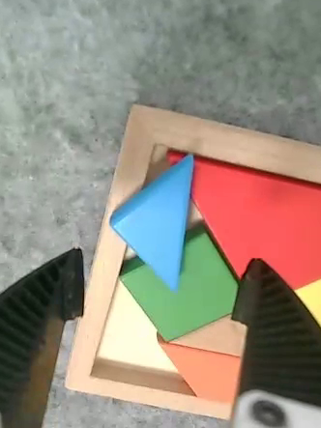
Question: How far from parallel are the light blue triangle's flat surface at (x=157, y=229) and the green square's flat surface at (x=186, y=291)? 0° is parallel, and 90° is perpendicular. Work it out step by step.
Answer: Normal (right, down, forward): x=0.10, y=0.41, z=-0.91
Other normal: x=0.06, y=0.42, z=-0.91
Result: 2°

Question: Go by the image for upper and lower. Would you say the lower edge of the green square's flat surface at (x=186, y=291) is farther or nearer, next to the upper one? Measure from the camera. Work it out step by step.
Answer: Normal (right, down, forward): x=0.06, y=0.42, z=-0.91
Result: Farther

